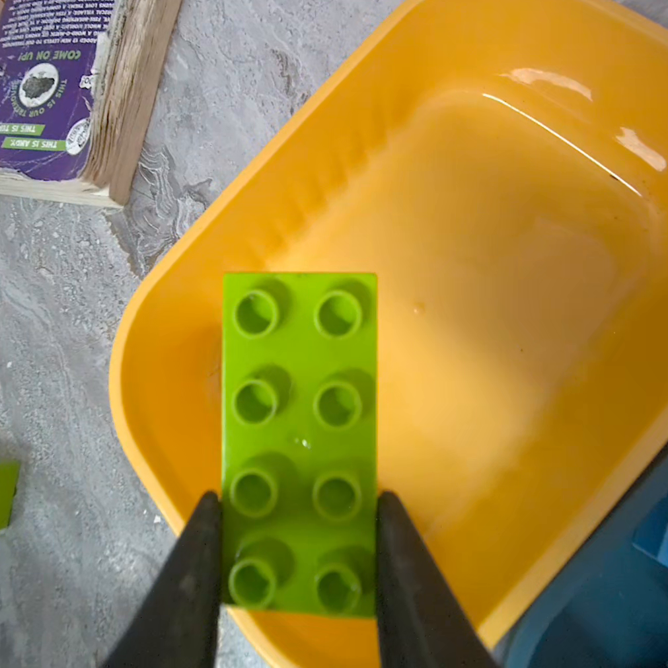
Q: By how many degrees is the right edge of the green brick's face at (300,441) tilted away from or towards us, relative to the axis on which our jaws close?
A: towards us by 3 deg
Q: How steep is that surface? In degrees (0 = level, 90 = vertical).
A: 15 deg
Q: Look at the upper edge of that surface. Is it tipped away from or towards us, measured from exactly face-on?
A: towards us
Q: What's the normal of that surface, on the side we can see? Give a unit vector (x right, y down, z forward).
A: (0.03, 0.08, -1.00)
